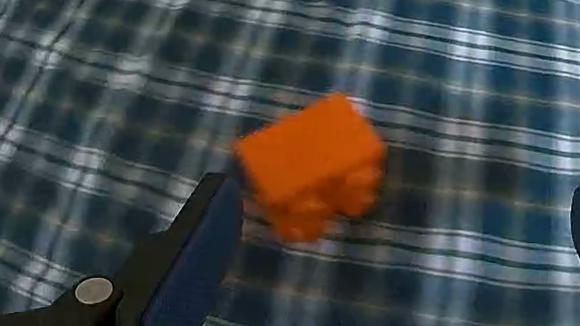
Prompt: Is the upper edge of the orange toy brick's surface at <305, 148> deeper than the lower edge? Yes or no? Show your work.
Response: Normal (right, down, forward): x=-0.12, y=-0.44, z=-0.89
Result: Yes

